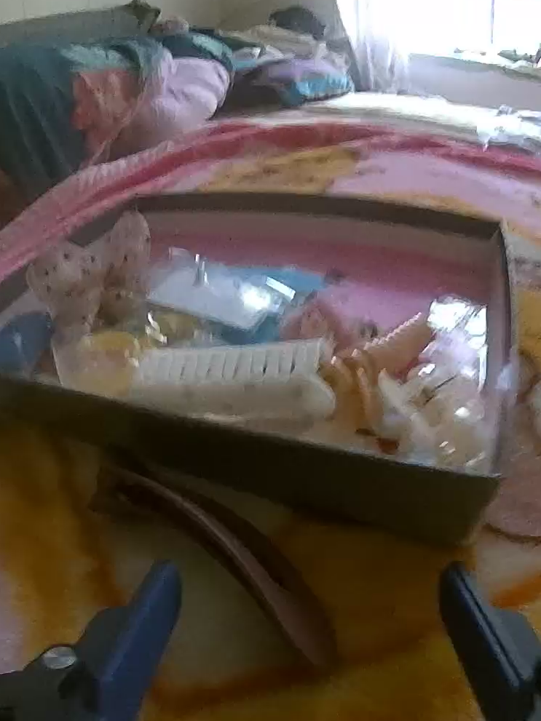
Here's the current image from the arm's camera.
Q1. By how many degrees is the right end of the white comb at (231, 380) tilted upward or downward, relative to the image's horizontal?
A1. 2 degrees down.

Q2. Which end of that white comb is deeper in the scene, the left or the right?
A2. Left.

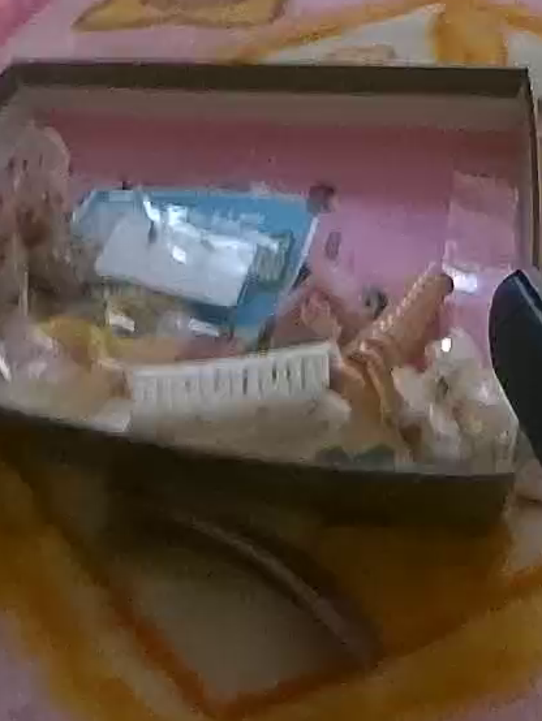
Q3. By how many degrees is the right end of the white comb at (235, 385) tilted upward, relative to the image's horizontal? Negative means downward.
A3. 8

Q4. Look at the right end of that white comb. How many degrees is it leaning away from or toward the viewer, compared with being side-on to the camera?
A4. 4 degrees toward.

